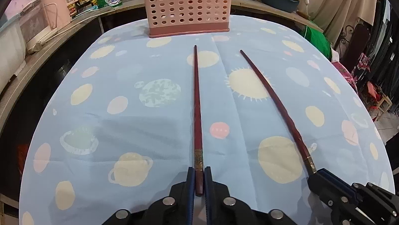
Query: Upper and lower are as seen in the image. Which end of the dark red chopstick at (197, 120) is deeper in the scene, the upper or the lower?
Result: the upper end
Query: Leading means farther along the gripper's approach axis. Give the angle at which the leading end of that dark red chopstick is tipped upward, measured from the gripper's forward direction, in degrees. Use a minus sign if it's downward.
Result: 42
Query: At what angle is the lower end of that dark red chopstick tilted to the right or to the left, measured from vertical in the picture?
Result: 2 deg to the right
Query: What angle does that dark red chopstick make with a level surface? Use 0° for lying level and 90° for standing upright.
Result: 0 deg
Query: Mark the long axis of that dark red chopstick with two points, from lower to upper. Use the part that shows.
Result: (199, 196) and (195, 45)
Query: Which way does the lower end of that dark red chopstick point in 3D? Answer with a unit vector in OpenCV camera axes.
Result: [0.03, 0.77, -0.63]
